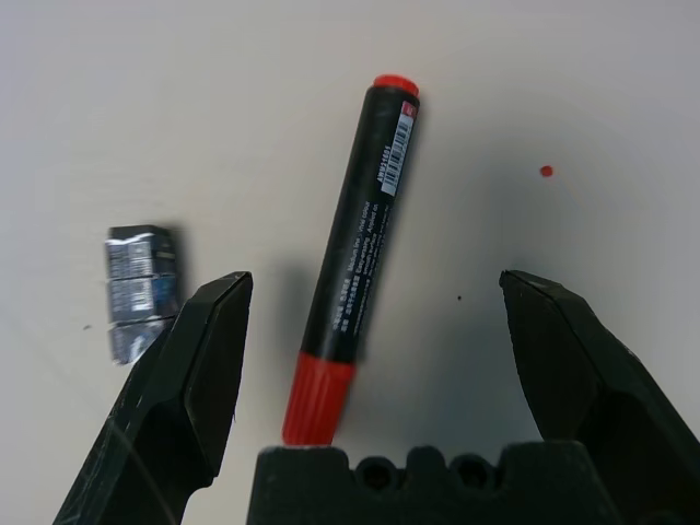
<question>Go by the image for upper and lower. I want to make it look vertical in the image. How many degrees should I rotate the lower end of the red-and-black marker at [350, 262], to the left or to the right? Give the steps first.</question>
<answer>Ends: lower [301, 447]; upper [399, 76]
Result: turn it 15 deg right</answer>
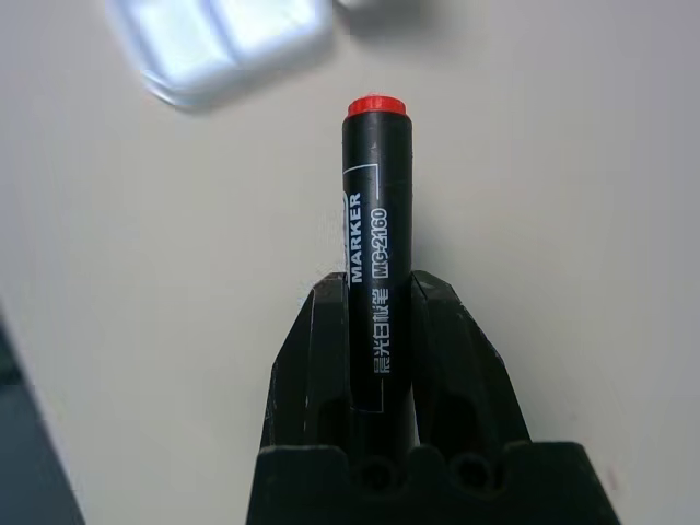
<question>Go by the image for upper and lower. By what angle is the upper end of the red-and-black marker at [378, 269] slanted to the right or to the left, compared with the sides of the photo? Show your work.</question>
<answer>Ends: upper [375, 95]; lower [381, 446]
Result: 1 deg left</answer>
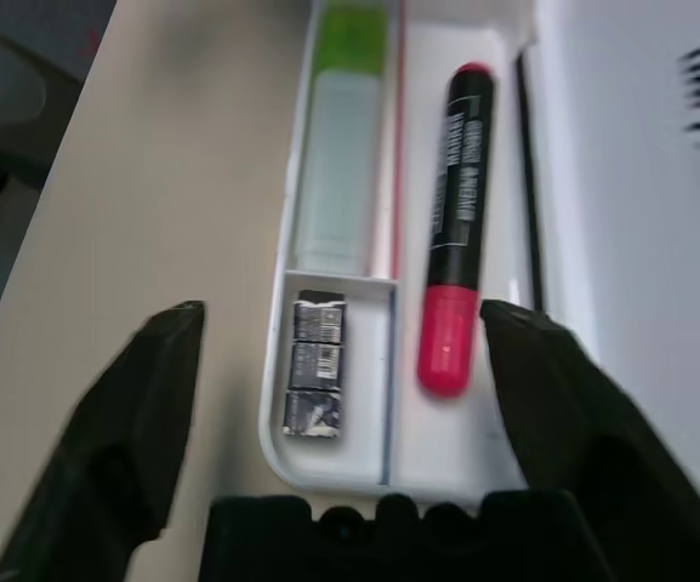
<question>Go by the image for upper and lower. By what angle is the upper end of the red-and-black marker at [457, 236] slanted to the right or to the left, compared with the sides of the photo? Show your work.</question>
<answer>Ends: upper [473, 63]; lower [441, 396]
Result: 5 deg right</answer>
